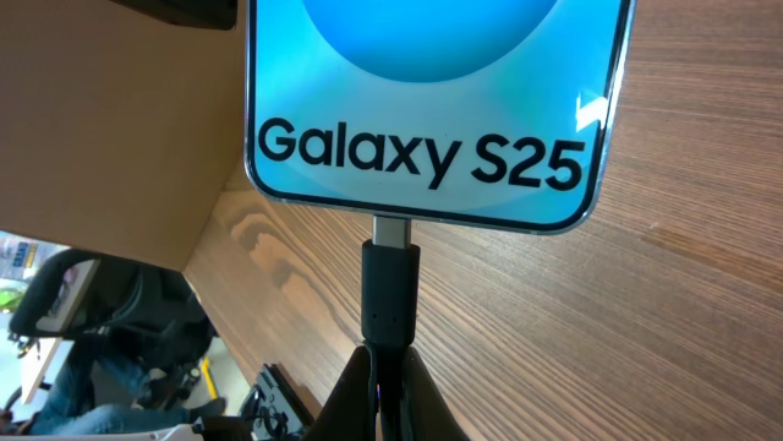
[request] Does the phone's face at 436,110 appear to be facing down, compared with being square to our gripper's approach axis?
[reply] no
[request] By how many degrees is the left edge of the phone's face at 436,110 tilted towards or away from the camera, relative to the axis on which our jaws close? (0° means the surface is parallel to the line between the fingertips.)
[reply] away from the camera by 10 degrees
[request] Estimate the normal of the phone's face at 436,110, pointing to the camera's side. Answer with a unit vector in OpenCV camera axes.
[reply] [-0.17, 0.19, -0.97]
